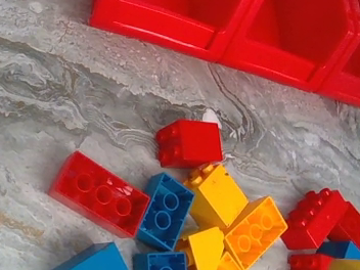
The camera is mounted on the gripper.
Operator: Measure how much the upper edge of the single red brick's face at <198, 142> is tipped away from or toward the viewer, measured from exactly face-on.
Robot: Away from the viewer by 18°.
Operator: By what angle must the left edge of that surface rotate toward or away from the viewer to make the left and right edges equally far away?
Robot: Turn it away from the viewer by 37°.
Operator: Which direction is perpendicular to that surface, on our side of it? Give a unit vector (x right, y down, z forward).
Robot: (0.55, -0.27, -0.79)
